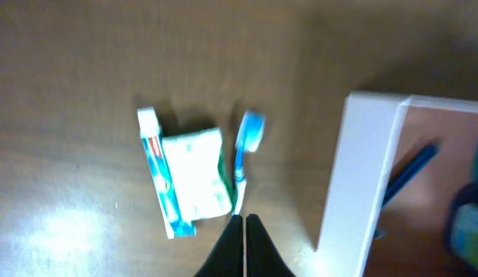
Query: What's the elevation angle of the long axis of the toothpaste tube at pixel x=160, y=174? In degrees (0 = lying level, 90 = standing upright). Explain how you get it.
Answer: Ends: upper x=143, y=108; lower x=179, y=241
Axis, lower to upper (right, down, forward): (-0.18, -0.96, -0.22)
Up: (-0.03, 0.20, -0.98)
Result: 2 deg
